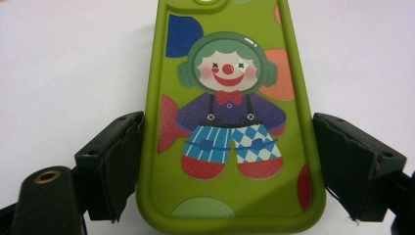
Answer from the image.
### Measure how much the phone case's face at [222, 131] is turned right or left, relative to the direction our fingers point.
1° right.

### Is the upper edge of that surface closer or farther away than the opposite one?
Farther away.

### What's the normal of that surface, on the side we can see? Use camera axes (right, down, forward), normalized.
(0.02, -0.37, -0.93)

